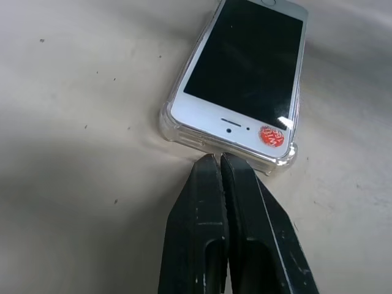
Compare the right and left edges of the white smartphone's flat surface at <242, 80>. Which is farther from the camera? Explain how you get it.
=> Normal (right, down, forward): (0.15, -0.44, -0.89)
Result: Right
